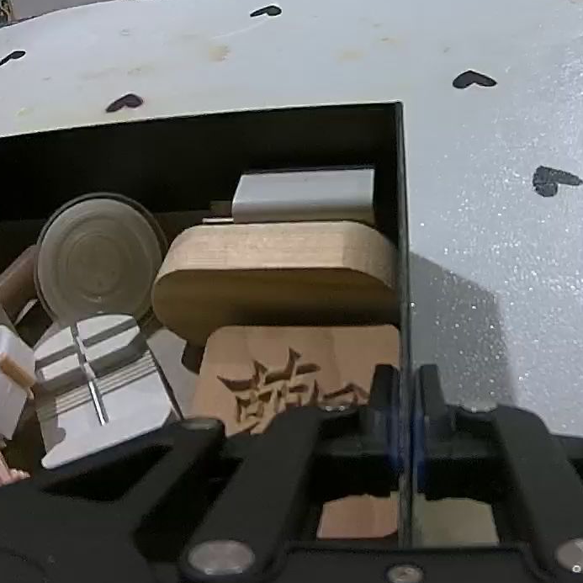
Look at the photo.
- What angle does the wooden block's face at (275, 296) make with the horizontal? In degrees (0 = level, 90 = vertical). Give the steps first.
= Normal (right, down, forward): x=-0.16, y=0.56, z=-0.81
Up: x=-0.17, y=-0.70, z=-0.69
Result: 79 degrees
